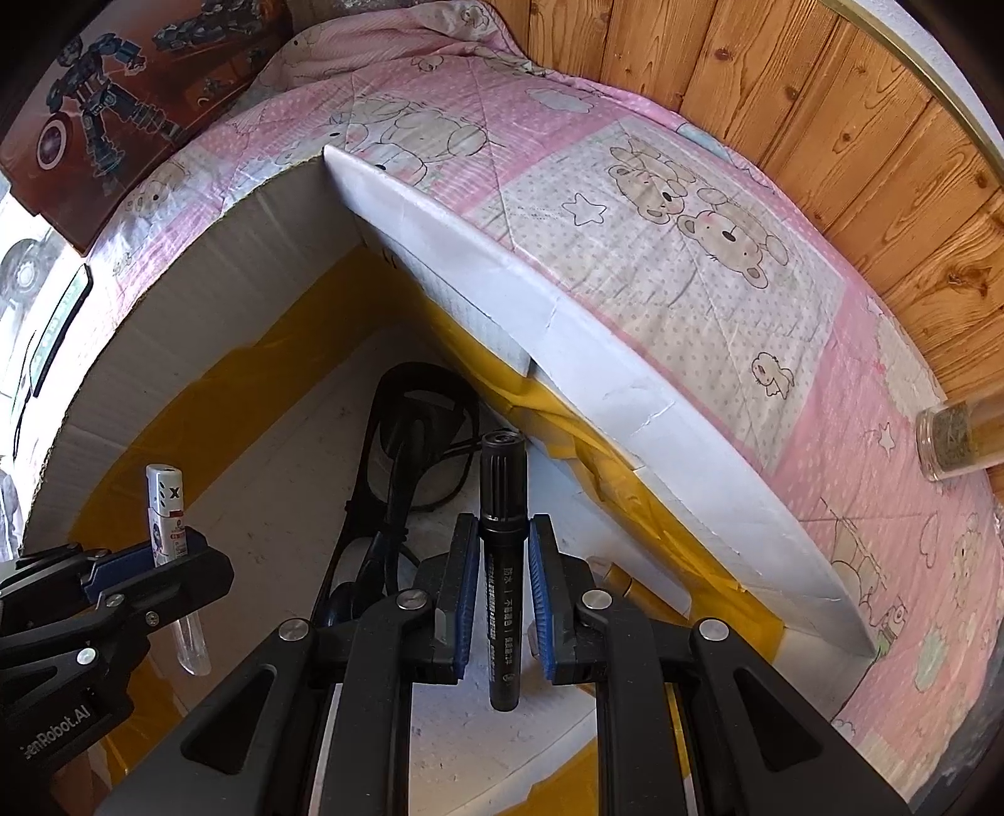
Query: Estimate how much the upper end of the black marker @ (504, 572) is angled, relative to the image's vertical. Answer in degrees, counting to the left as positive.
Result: 0
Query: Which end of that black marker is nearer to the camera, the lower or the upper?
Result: the upper end
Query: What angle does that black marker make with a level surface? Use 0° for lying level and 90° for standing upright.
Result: 25°
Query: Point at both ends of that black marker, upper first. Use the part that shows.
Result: (503, 430) and (505, 711)
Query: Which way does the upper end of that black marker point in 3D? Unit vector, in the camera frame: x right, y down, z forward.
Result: x=-0.01, y=-0.99, z=-0.15
